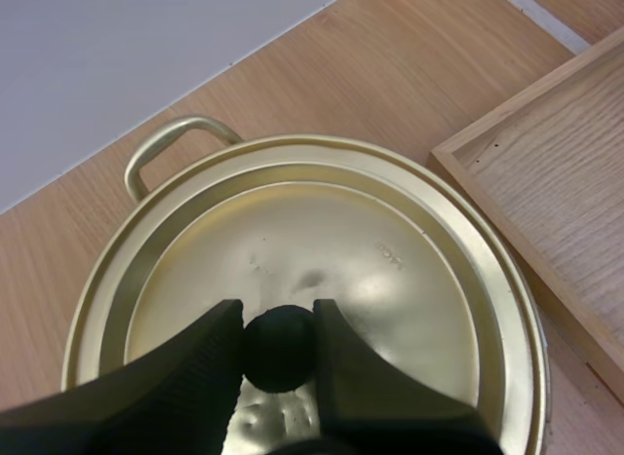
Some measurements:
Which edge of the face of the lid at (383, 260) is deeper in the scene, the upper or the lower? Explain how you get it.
Normal (right, down, forward): (-0.15, -0.32, -0.94)
Result: The upper edge.
